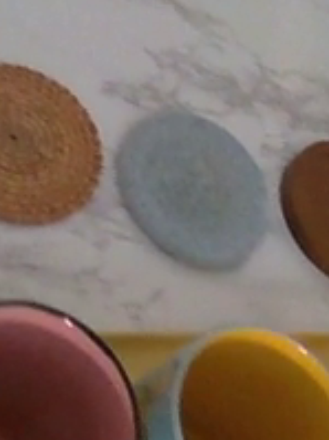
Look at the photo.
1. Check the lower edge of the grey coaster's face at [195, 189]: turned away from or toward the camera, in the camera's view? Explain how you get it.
Normal (right, down, forward): (0.46, -0.47, -0.75)
Result: toward the camera
